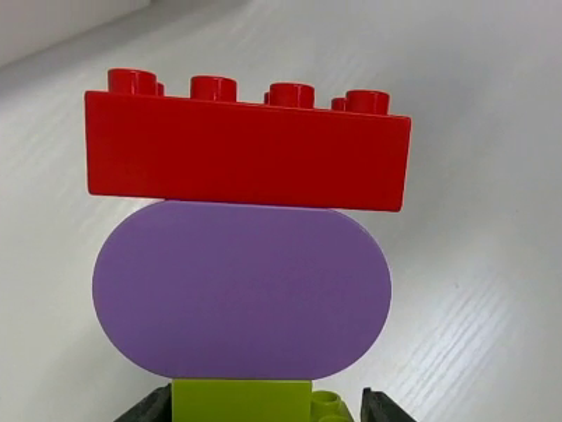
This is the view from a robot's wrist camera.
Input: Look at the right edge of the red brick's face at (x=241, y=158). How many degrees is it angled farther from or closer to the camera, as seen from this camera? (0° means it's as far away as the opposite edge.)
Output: 2 degrees farther from the camera.
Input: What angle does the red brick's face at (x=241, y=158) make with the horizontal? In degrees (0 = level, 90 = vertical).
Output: 21 degrees.
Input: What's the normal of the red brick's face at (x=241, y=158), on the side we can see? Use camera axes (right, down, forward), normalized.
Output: [0.10, 0.10, -0.99]
